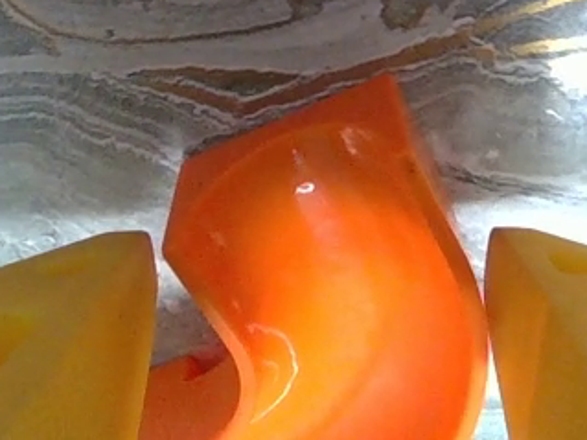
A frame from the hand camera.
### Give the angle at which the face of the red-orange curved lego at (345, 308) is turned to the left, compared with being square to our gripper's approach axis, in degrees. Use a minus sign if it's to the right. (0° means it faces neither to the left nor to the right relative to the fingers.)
2

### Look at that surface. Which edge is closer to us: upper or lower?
The upper edge.

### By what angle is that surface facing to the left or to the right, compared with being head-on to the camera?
0 degrees.

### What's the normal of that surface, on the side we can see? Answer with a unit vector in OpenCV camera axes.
(-0.07, 0.42, -0.90)

